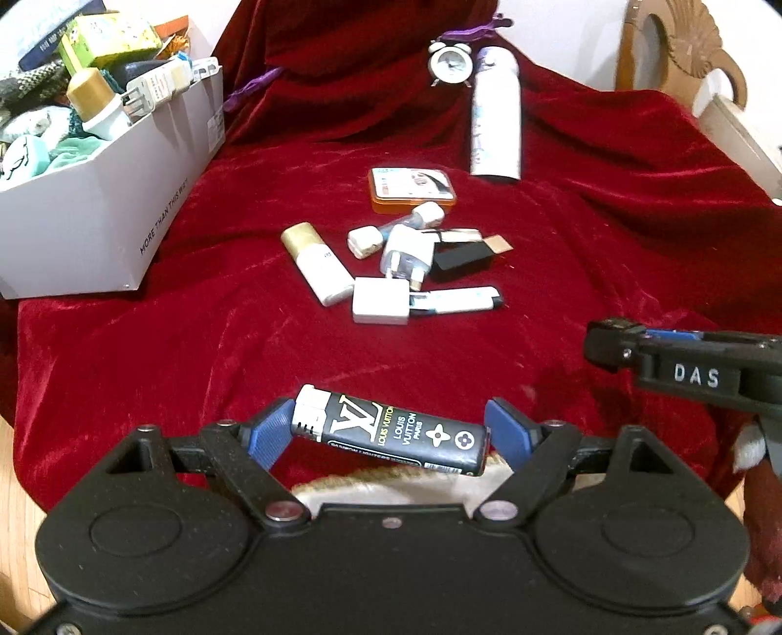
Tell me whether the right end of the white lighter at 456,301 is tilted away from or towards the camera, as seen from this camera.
Away.
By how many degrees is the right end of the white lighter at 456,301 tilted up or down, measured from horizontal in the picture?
Up by 5°.
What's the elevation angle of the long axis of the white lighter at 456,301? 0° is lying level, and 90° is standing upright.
1°.
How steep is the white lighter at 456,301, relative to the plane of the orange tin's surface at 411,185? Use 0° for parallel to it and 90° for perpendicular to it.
0°.
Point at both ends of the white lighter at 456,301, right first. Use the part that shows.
502,297 and 409,305
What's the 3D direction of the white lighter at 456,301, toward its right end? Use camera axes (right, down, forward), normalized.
[0.98, -0.09, 0.20]
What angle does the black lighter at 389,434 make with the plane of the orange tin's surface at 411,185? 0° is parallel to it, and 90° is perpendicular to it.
7°.
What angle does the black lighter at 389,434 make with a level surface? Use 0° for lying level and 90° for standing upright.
5°.
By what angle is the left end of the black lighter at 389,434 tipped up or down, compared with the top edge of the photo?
Up by 15°.
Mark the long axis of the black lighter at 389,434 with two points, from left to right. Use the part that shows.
292,405 and 487,457
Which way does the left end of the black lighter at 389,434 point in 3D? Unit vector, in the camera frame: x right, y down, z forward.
[-0.96, -0.23, 0.13]
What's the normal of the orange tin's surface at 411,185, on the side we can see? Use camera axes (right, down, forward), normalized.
[0.13, -0.50, -0.86]
